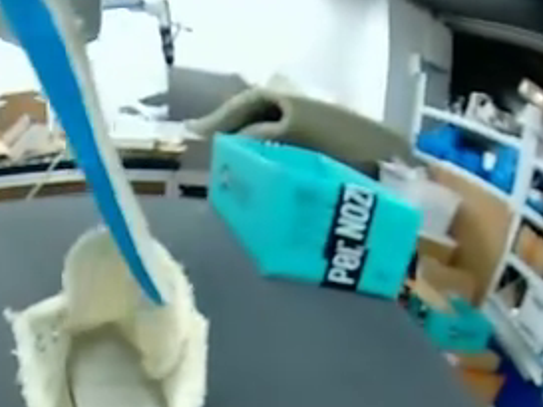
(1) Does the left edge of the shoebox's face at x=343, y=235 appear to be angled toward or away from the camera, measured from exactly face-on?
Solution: Toward.
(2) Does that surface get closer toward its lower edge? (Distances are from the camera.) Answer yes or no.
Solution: No.
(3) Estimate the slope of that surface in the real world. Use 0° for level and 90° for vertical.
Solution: 89 degrees.
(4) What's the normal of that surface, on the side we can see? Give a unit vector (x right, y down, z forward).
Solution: x=0.30, y=0.28, z=-0.91
